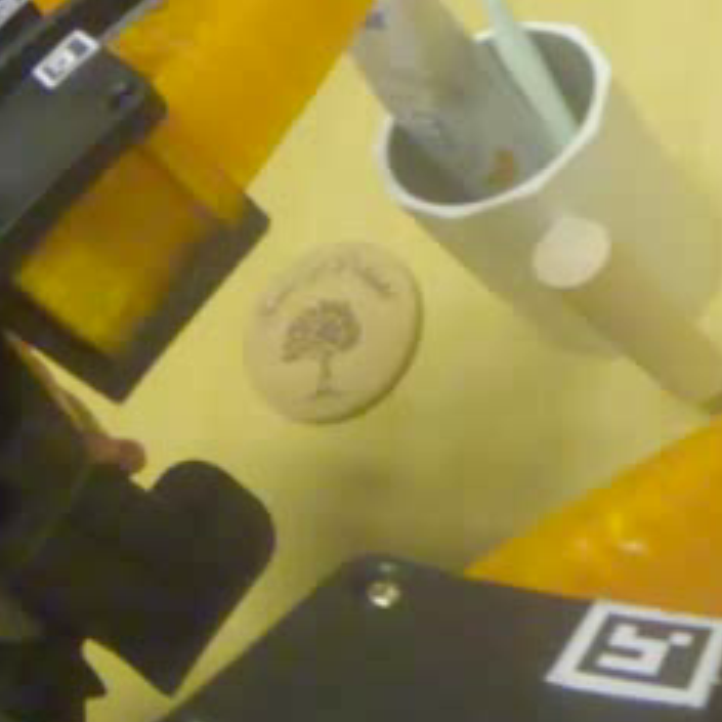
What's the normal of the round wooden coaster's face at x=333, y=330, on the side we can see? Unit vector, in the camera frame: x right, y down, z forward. x=-0.59, y=-0.41, z=-0.70
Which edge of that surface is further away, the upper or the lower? Upper
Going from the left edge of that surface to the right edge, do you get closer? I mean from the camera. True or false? True
